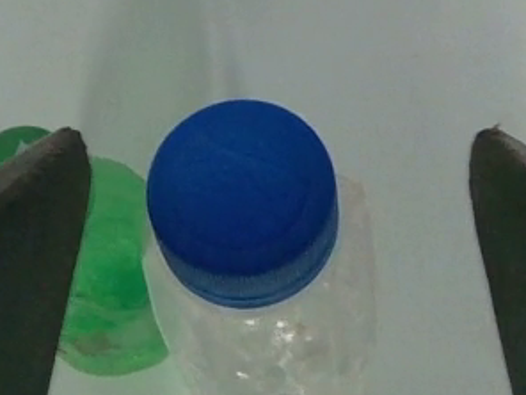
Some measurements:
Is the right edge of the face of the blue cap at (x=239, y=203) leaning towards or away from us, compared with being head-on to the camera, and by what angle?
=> 6° towards
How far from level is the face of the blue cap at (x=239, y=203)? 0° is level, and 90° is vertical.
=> 3°
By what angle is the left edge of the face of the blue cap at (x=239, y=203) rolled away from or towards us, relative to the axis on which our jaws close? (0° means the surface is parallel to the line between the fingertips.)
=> 2° away
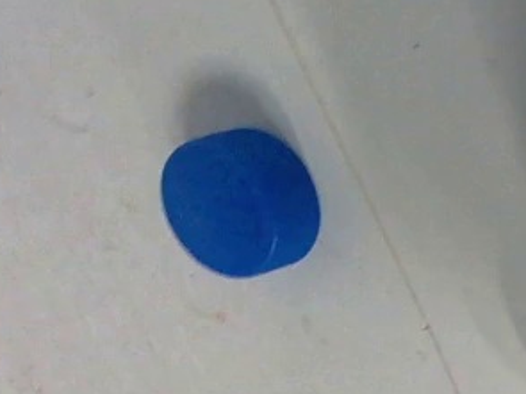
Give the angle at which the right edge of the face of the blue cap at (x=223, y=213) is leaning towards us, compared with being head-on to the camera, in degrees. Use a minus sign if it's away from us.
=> 45
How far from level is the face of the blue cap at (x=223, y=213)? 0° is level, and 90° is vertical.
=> 1°
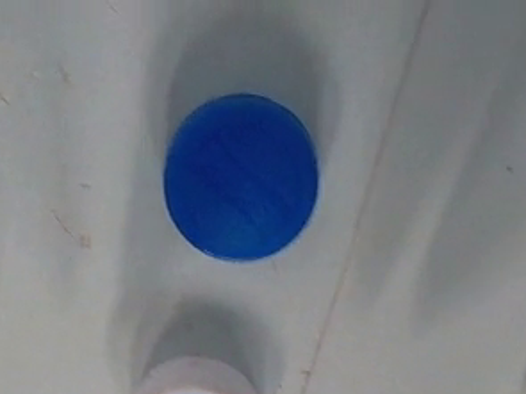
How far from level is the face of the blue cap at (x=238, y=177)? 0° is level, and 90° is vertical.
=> 7°
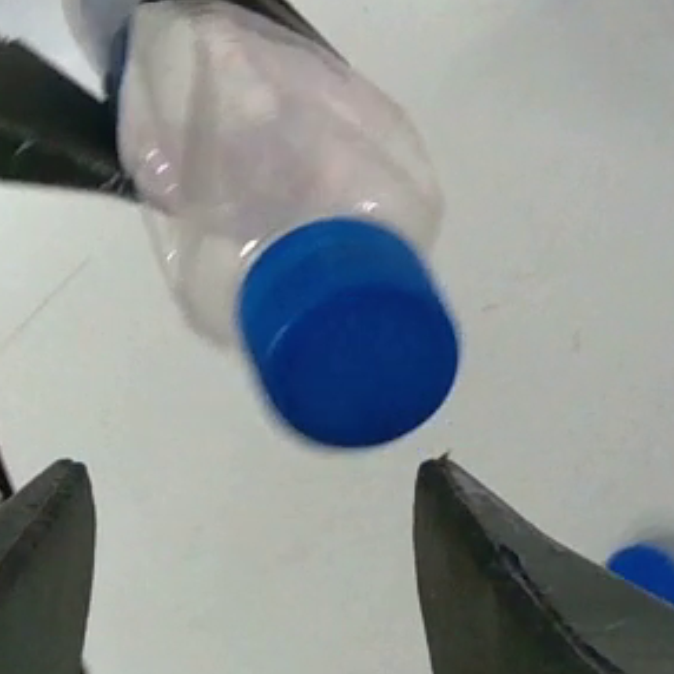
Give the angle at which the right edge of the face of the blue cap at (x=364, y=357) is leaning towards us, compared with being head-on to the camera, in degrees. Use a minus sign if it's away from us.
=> -13
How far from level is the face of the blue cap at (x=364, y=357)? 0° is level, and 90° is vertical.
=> 42°
